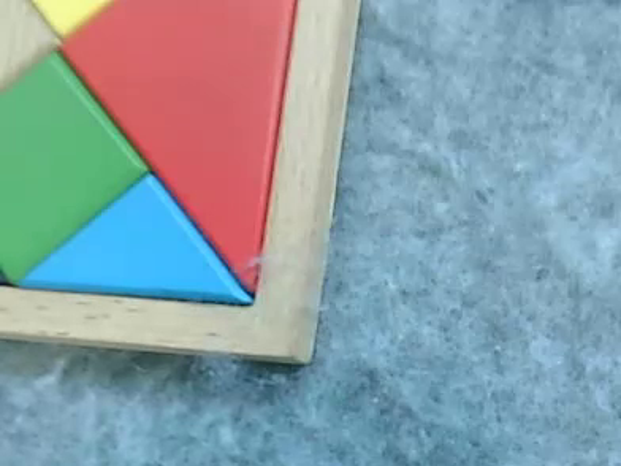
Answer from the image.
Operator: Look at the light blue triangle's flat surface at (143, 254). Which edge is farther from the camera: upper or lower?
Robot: the upper edge
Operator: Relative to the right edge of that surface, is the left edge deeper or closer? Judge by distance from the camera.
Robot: deeper
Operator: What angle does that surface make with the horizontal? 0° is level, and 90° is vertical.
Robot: 2°
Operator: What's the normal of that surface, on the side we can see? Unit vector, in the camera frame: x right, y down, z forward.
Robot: (-0.34, -0.30, -0.89)
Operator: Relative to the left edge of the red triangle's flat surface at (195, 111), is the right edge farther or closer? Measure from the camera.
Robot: closer
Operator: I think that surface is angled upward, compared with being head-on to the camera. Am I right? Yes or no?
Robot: yes
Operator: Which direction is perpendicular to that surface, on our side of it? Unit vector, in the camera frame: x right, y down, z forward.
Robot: (-0.32, -0.33, -0.89)
